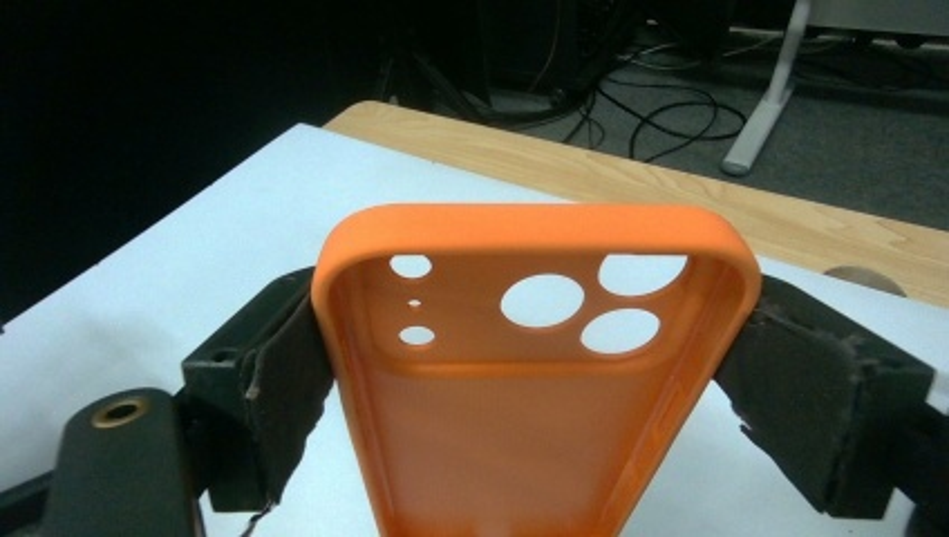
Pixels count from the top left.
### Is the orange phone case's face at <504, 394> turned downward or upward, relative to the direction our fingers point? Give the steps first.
Normal (right, down, forward): [0.00, 0.59, -0.81]
Fingers: [-0.01, -0.31, 0.95]
Result: down

